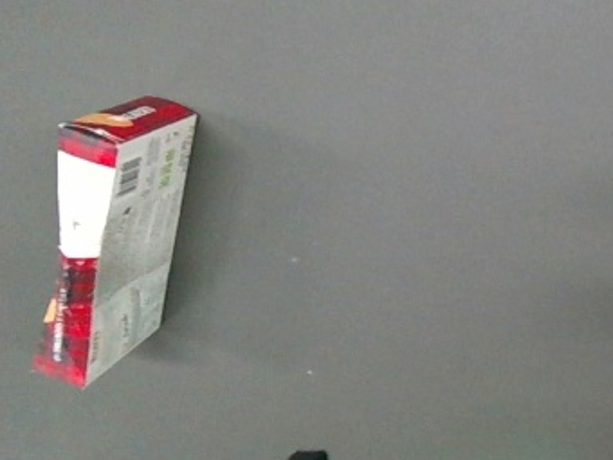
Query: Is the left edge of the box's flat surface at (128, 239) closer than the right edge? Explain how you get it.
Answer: Normal (right, down, forward): (0.89, 0.36, -0.29)
Result: Yes.
